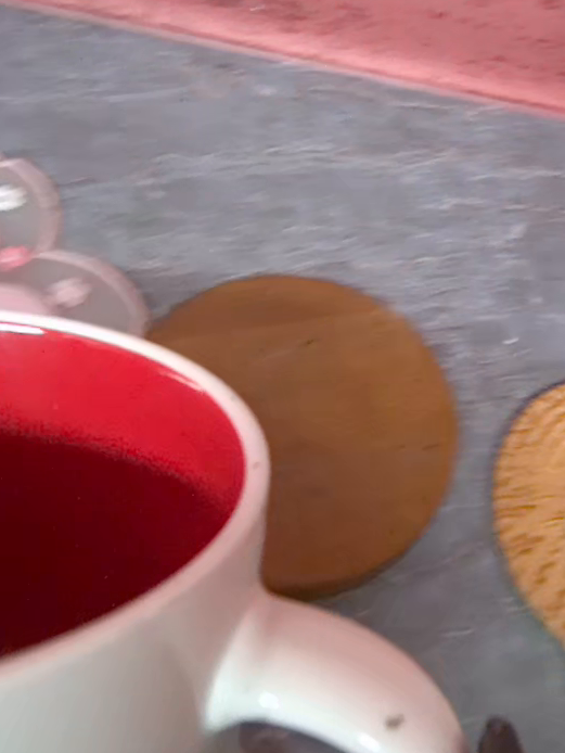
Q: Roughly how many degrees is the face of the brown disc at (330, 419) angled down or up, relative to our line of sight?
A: 31 degrees up
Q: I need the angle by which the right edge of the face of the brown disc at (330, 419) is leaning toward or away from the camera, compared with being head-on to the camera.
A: 7 degrees away
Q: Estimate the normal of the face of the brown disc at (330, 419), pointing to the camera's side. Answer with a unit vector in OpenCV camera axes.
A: x=0.06, y=-0.56, z=-0.82
